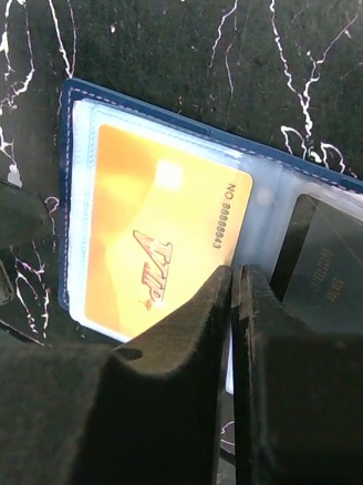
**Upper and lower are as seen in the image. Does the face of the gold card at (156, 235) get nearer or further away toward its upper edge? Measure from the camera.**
nearer

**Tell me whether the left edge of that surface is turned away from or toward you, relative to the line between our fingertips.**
away from me

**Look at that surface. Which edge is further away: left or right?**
the left edge

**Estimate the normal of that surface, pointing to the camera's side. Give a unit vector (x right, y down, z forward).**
[-0.49, 0.38, -0.79]

